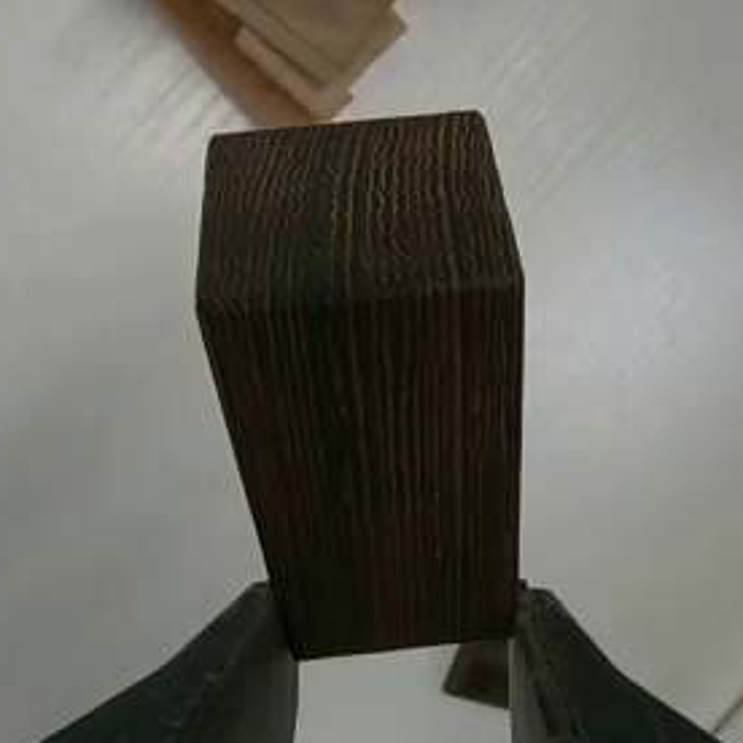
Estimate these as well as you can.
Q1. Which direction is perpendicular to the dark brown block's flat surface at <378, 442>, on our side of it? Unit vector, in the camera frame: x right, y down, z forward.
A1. [0.00, 0.69, -0.72]

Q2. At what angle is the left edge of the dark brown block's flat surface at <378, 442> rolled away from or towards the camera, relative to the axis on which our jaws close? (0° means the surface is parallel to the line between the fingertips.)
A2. 3 degrees towards

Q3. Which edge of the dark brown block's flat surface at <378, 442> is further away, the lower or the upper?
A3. lower

